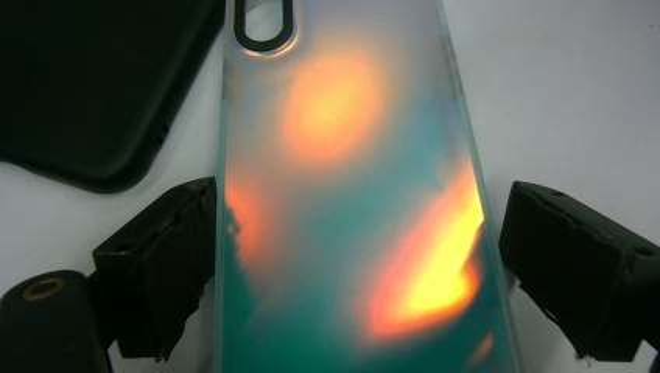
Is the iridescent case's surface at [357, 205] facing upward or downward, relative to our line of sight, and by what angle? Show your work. Normal (right, down, forward): [0.00, -0.30, -0.96]
Result: 14° up
